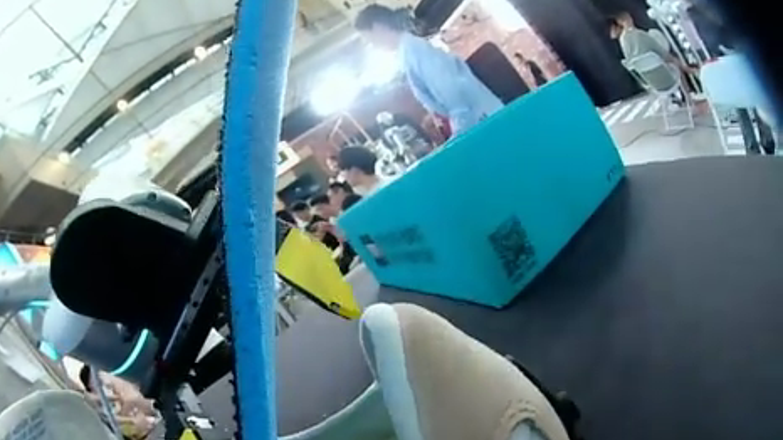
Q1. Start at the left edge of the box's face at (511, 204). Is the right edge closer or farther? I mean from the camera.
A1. farther

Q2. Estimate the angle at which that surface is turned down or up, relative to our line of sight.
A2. 11 deg up

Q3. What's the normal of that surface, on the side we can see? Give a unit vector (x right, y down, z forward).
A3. [0.34, -0.13, -0.93]

